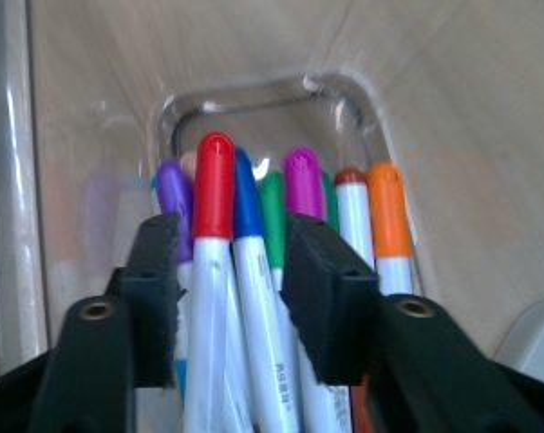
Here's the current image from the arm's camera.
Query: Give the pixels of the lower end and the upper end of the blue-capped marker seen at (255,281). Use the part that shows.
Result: (275,432) and (236,147)
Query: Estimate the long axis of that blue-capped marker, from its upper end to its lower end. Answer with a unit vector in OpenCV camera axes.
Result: (0.15, 0.96, -0.24)
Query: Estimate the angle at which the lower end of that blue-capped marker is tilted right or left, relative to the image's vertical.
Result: 8 degrees right
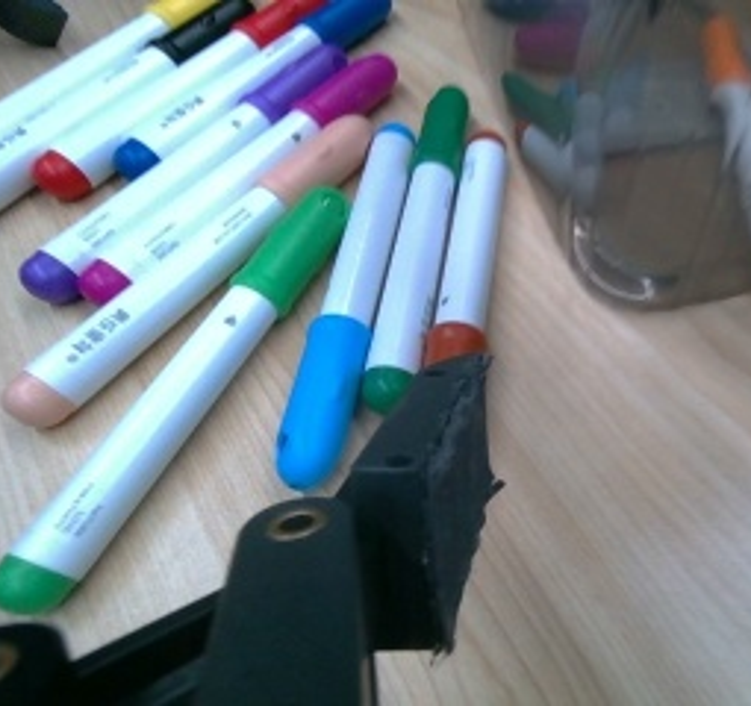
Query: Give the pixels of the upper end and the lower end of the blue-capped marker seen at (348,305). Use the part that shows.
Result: (400,124) and (296,489)
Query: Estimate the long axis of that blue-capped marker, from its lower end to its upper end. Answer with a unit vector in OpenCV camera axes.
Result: (0.19, -0.83, 0.53)
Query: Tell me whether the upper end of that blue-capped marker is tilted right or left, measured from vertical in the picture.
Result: Right
